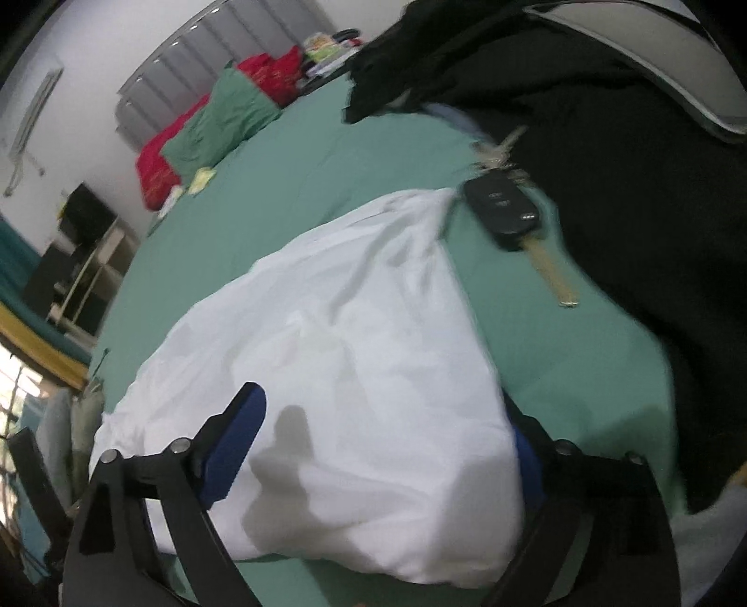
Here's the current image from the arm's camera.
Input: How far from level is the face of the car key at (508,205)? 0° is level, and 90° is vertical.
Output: 4 deg.
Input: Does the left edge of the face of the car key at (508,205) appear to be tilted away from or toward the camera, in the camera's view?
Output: Away.
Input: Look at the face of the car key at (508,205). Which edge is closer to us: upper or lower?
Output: Lower.
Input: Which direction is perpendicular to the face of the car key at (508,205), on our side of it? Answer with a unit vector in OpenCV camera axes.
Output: x=-0.50, y=-0.50, z=-0.71
